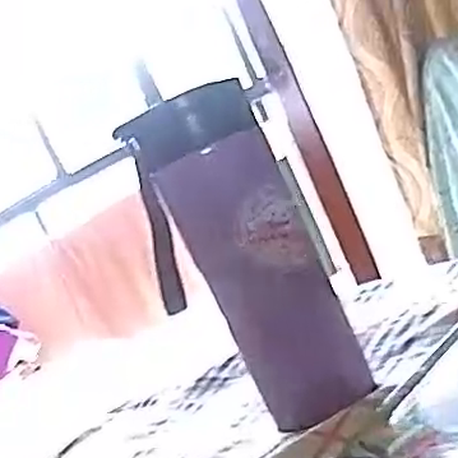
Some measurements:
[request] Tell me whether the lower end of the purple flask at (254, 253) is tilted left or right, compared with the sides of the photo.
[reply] Right
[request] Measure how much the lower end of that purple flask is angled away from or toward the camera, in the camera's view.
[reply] Away from the camera by 4 deg
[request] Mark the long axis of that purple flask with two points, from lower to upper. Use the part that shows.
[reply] (334, 414) and (175, 95)
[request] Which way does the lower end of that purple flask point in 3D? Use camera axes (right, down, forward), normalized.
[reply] [0.45, 0.89, 0.03]
